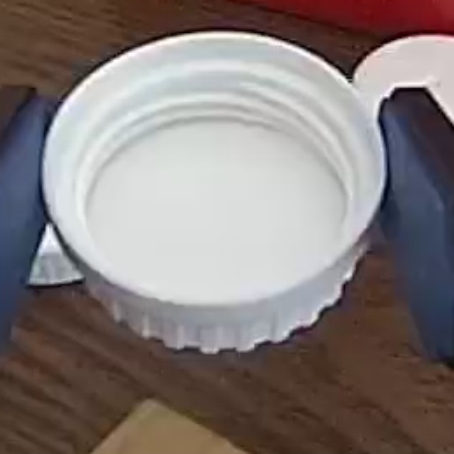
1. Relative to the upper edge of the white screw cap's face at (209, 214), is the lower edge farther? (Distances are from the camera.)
No.
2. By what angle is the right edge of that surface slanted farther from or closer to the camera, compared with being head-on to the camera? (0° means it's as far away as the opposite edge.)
5 degrees closer.
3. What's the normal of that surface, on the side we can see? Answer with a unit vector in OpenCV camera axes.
[-0.05, -0.74, -0.67]
